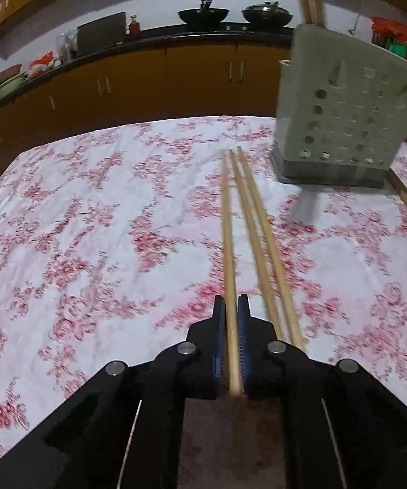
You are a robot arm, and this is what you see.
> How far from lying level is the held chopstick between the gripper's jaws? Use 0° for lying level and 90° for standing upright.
2 degrees
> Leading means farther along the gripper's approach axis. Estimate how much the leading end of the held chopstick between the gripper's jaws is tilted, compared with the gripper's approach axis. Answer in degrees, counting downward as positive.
-35
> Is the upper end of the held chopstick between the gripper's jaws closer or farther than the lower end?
farther
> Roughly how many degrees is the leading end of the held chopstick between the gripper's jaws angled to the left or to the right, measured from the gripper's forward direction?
3 degrees to the left
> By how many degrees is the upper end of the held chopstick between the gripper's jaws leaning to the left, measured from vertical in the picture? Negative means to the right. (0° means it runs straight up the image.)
3
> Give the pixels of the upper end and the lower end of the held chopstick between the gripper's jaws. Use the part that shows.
[223, 151] and [235, 396]
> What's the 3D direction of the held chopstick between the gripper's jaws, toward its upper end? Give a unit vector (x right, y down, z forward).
[0.03, -0.76, 0.64]
